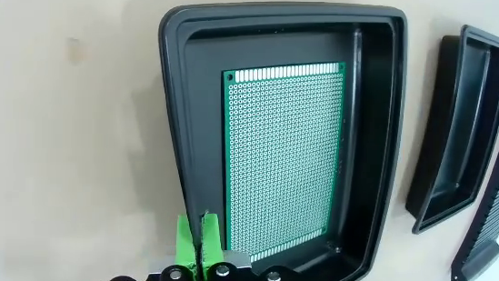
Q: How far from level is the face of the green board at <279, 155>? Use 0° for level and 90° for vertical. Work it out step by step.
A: Normal (right, down, forward): (0.49, 0.31, -0.82)
Up: (0.44, 0.36, -0.82)
Result: 4 degrees
